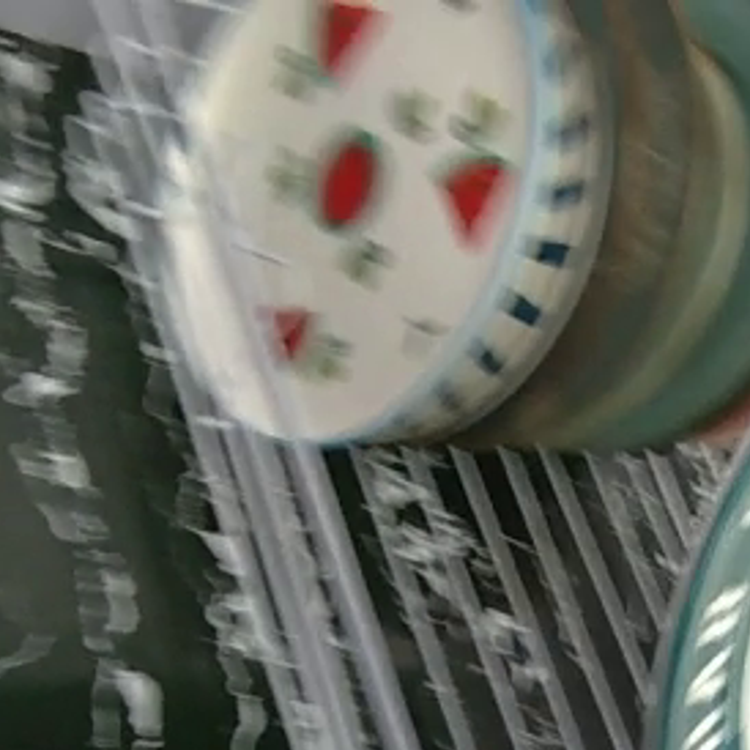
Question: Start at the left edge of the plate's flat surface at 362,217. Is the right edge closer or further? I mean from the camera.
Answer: Closer

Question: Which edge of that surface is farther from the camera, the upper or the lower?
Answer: Upper

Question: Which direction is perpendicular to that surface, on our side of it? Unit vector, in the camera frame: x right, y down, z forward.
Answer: [-0.69, -0.16, -0.71]

